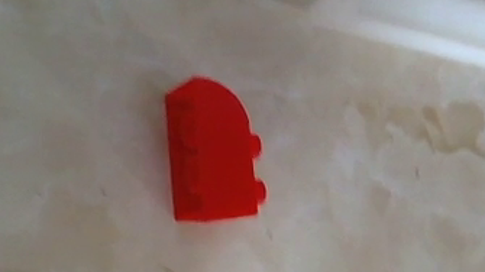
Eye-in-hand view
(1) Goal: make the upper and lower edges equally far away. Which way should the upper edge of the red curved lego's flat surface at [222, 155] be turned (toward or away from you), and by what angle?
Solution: Turn it 4° toward me.
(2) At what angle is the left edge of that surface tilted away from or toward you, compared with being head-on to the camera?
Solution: 16° toward.
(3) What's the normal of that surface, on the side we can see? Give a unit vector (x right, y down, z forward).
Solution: (0.31, -0.11, -0.94)
